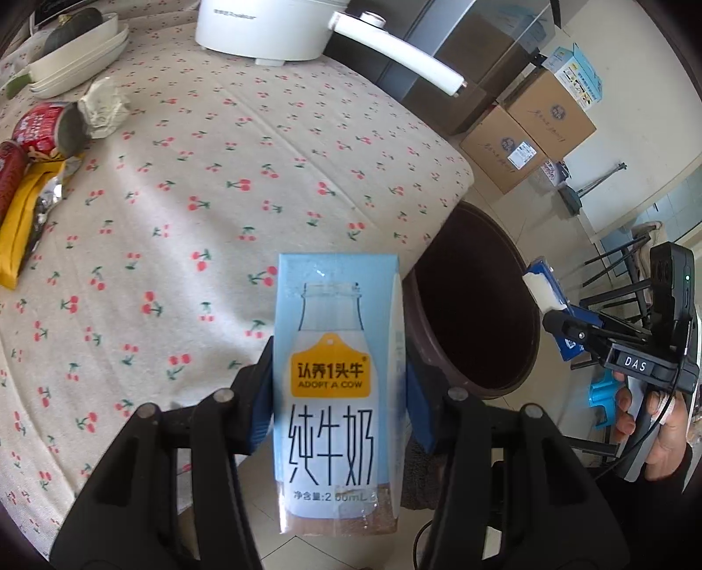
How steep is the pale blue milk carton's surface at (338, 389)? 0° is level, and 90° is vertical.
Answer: 19°
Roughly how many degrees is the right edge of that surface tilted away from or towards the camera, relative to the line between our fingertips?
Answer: Away from the camera by 2°
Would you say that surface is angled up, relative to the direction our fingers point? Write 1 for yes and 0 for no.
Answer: 1
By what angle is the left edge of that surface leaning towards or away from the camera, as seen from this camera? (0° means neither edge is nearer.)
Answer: Towards the camera by 3°
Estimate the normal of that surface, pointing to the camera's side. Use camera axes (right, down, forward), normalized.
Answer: [0.10, -0.34, -0.93]
